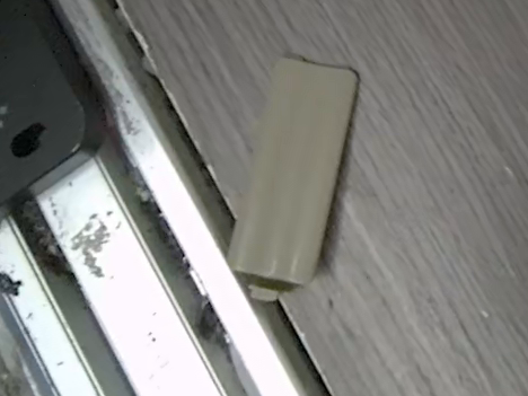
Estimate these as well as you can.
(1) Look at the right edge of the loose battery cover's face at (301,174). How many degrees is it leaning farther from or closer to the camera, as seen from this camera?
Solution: closer by 19 degrees
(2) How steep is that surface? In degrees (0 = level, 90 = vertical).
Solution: 7 degrees
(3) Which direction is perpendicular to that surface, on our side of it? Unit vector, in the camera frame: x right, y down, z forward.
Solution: x=-0.37, y=-0.07, z=-0.93
